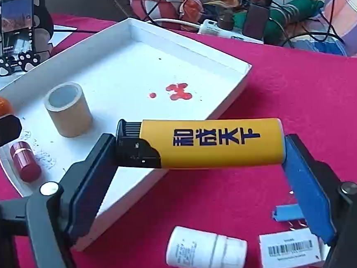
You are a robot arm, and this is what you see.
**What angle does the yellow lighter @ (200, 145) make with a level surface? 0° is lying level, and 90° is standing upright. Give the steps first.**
Ends: right (284, 142); left (116, 142)
Axis, left to right (right, down, forward): [1.00, 0.01, -0.08]
Up: [-0.07, -0.62, -0.78]
Result: 0°

